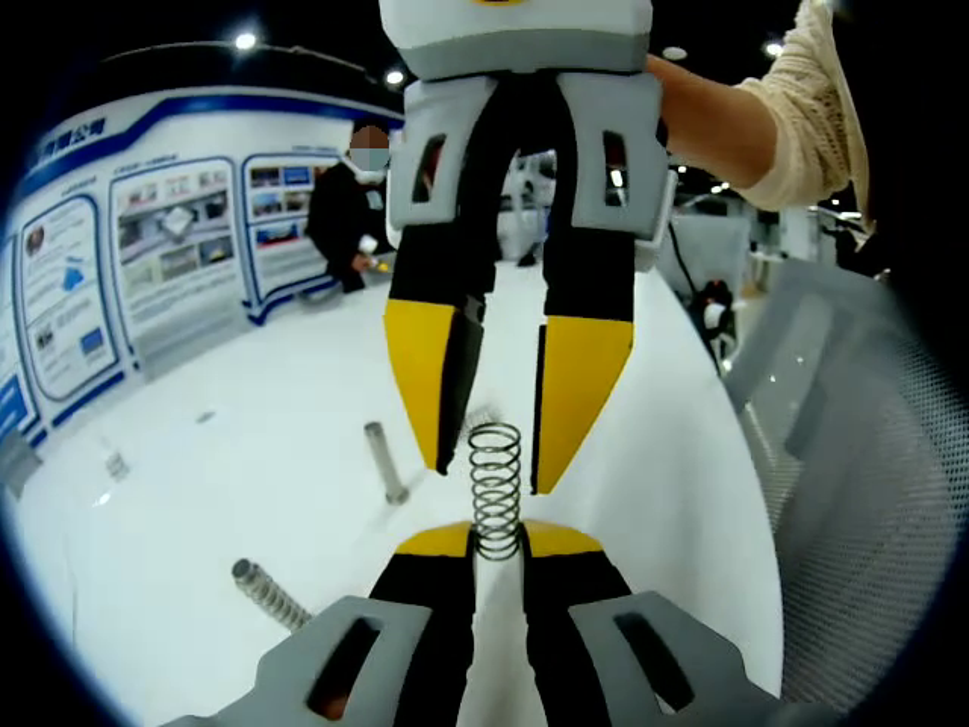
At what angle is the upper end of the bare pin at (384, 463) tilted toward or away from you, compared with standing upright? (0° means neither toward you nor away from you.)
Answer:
away by 1 deg
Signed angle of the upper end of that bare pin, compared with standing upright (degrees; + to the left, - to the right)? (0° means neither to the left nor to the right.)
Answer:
0
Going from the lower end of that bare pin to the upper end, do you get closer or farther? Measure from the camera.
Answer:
closer
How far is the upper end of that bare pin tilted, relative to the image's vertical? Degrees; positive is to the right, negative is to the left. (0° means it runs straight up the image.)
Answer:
-20
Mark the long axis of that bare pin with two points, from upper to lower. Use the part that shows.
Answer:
(370, 421) and (400, 504)
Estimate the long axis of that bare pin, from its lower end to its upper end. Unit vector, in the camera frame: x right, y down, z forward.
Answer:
x=-0.11, y=-0.92, z=-0.37
